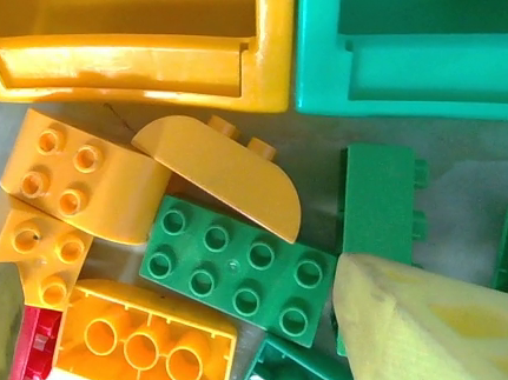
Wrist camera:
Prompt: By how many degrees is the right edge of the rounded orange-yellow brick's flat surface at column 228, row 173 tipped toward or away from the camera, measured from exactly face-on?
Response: 8 degrees toward the camera.

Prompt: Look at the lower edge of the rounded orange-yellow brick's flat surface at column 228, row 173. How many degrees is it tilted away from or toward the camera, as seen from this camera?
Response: 2 degrees toward the camera.

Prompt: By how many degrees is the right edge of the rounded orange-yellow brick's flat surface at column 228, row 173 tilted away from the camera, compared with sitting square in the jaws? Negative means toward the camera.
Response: -14

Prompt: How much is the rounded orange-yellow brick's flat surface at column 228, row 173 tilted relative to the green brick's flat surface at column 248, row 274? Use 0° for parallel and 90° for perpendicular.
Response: 2 degrees.

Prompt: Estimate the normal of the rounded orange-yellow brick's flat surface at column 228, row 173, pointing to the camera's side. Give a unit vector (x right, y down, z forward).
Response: (-0.09, -0.01, -1.00)

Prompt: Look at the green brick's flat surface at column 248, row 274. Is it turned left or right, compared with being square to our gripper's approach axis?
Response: Left.

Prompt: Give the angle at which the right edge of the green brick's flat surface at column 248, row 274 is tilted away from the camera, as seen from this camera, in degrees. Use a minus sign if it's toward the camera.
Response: -8

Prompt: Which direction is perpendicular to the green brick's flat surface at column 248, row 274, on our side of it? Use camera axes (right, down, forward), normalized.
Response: (-0.11, 0.01, -0.99)

